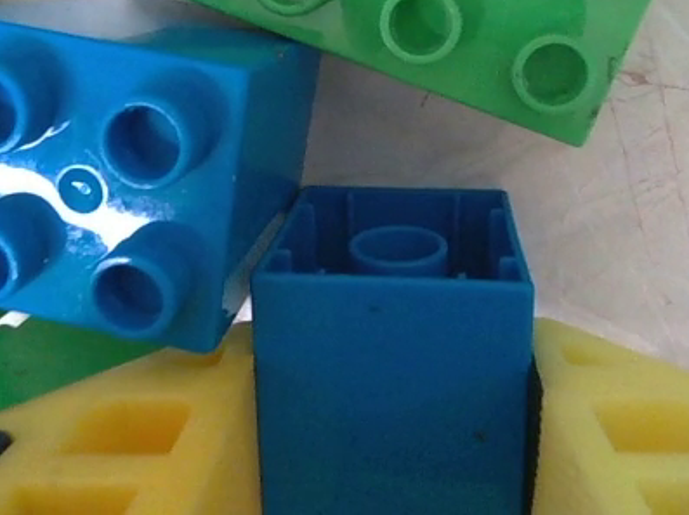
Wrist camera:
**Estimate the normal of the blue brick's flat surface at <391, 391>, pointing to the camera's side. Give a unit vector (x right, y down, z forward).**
[-0.11, 0.37, -0.92]

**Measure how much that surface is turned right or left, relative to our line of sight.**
3 degrees left

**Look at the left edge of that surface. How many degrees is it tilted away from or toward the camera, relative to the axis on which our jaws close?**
3 degrees away from the camera

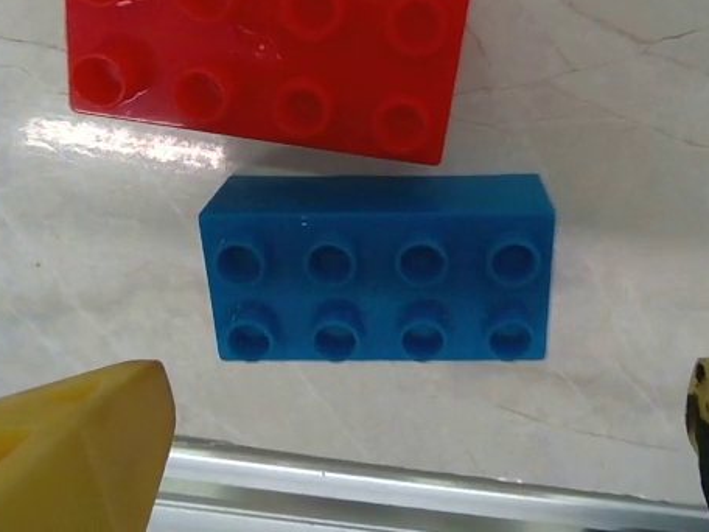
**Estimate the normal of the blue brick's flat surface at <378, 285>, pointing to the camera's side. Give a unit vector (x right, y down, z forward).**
[-0.11, 0.49, -0.86]

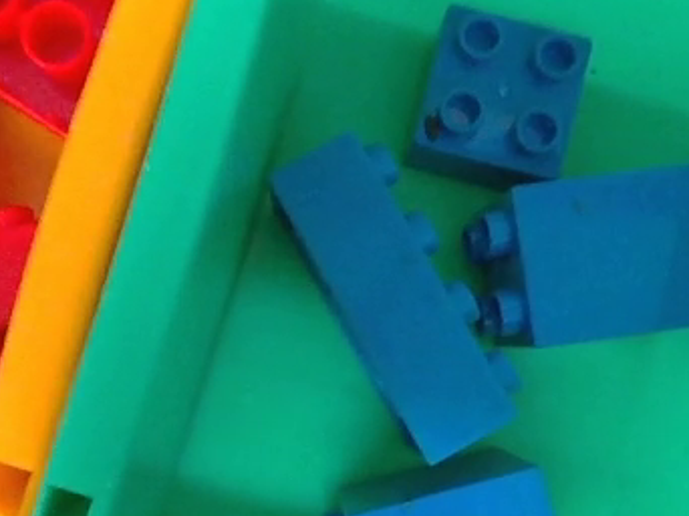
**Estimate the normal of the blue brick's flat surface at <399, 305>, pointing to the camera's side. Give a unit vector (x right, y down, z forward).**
[0.08, -0.17, -0.98]

